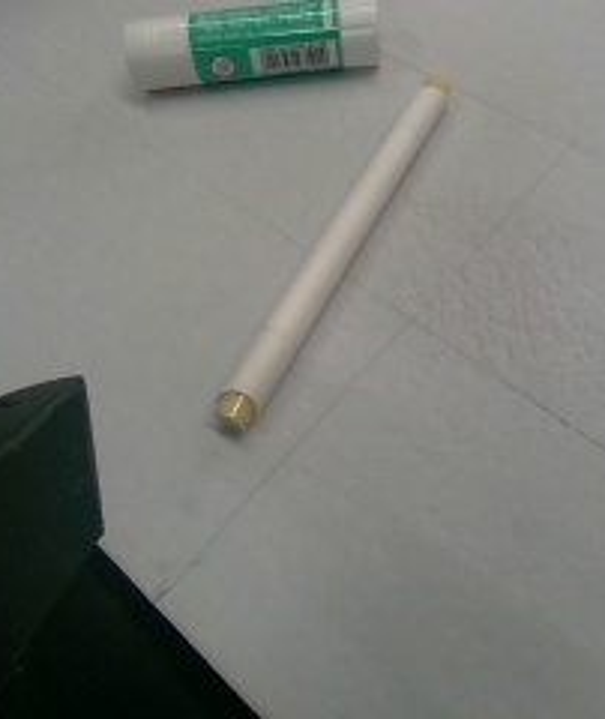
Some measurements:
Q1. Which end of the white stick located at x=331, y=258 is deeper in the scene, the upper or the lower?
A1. upper

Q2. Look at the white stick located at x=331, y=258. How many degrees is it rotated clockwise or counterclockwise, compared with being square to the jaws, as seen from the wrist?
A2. clockwise by 35°

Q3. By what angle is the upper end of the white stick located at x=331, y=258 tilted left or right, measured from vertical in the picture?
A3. right by 32°

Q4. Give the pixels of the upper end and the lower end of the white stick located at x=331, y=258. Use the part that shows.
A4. x=444, y=80 and x=225, y=424

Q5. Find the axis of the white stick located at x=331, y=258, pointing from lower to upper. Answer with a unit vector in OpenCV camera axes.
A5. [0.49, -0.80, 0.35]

